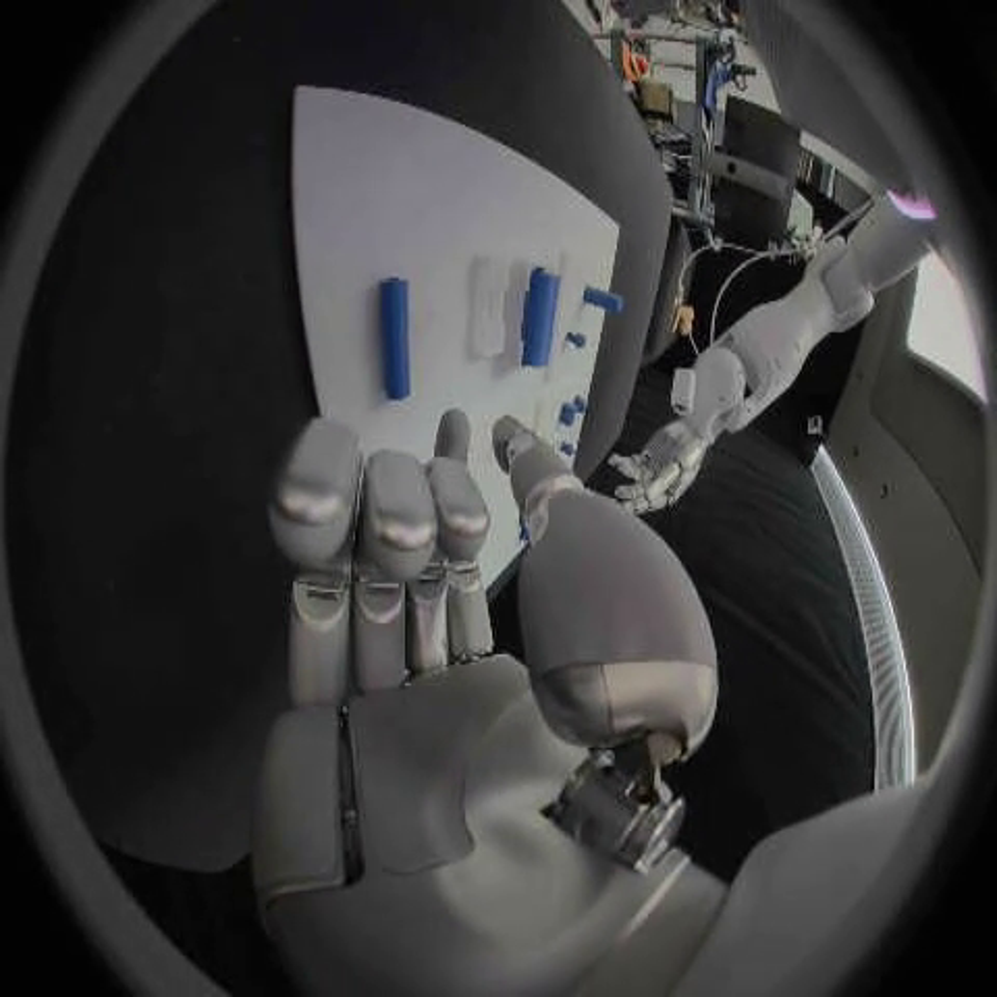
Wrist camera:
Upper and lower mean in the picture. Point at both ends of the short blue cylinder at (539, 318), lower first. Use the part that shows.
(533, 366) and (544, 269)
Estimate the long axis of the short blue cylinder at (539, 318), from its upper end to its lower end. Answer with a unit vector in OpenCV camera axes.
x=-0.08, y=0.75, z=0.66
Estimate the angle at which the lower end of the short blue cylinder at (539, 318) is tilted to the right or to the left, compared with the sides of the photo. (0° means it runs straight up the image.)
left by 6°
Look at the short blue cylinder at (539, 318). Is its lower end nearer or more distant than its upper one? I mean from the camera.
more distant
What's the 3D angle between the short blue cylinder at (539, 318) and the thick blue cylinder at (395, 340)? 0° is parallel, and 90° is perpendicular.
2°
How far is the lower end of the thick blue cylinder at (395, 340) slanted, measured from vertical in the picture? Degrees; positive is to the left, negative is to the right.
-2
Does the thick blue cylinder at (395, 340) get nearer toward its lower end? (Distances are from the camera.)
no
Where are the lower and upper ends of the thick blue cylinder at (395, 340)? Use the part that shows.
(398, 399) and (393, 278)
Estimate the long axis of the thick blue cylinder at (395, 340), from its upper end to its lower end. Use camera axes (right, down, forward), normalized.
x=-0.11, y=0.75, z=0.65
